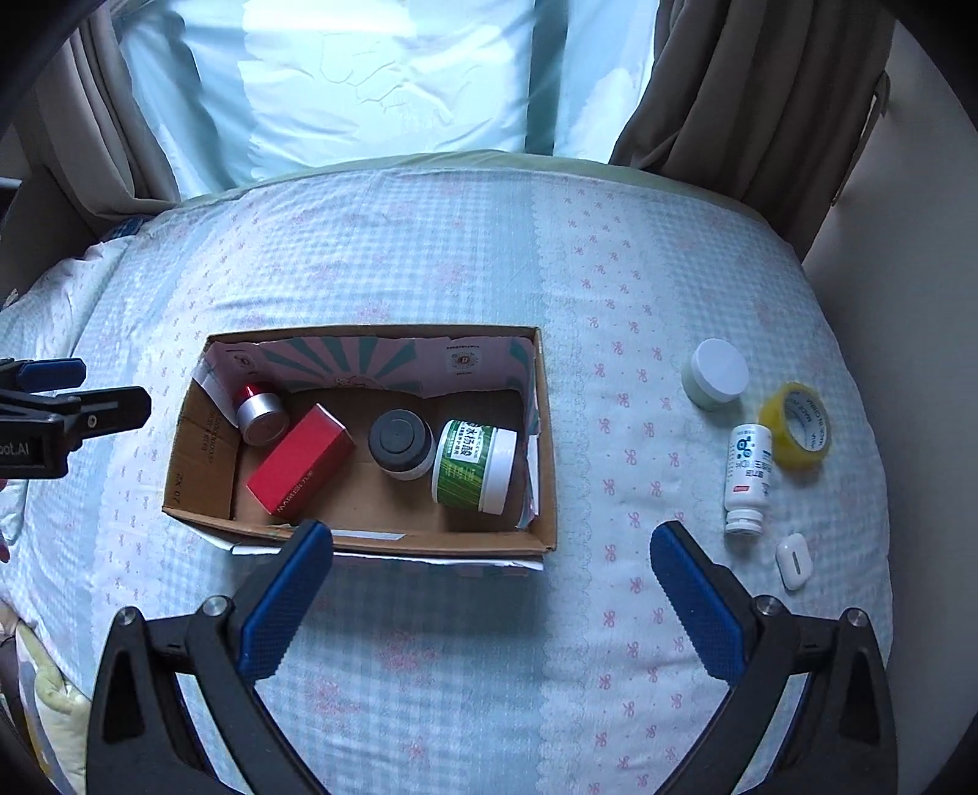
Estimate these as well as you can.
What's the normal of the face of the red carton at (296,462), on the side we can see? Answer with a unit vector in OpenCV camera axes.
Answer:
(0.07, -0.45, -0.89)
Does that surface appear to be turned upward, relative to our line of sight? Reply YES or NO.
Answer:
YES
